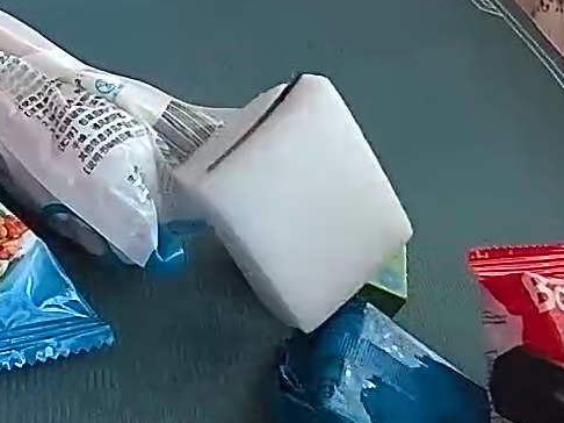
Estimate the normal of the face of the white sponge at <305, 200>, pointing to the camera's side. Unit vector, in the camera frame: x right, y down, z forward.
x=0.45, y=0.10, z=-0.89
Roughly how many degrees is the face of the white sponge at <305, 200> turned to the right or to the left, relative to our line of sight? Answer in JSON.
{"direction": "right", "degrees": 29}
